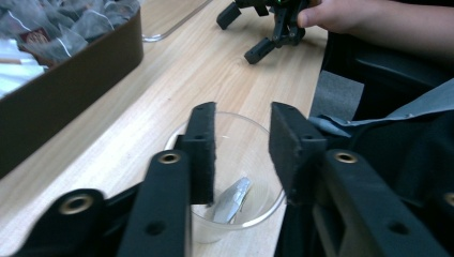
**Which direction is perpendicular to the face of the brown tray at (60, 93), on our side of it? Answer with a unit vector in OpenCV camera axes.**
x=0.89, y=0.45, z=-0.08

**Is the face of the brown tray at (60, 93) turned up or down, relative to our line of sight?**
down

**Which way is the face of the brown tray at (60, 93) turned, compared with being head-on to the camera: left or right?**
right

